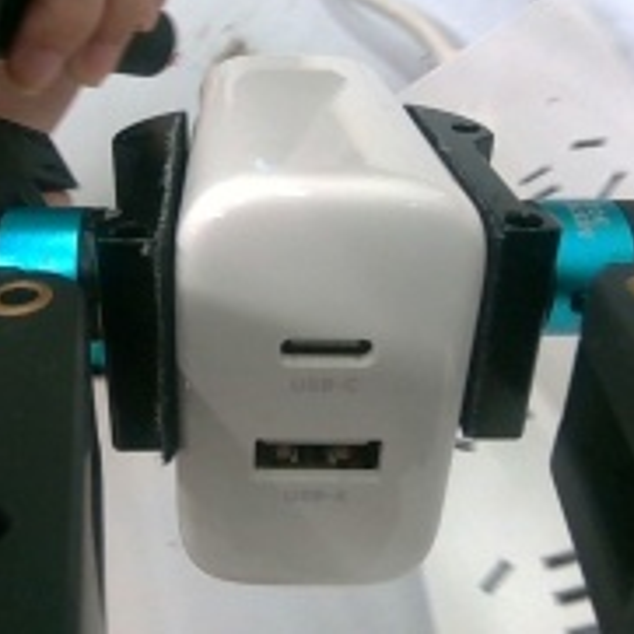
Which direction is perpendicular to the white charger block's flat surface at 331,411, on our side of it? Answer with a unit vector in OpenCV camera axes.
x=0.07, y=0.49, z=-0.87

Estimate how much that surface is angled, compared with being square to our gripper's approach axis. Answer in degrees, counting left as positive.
2

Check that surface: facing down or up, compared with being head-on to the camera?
down

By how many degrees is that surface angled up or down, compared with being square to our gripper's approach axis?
down by 4 degrees

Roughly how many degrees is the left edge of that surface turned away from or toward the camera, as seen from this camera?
toward the camera by 6 degrees

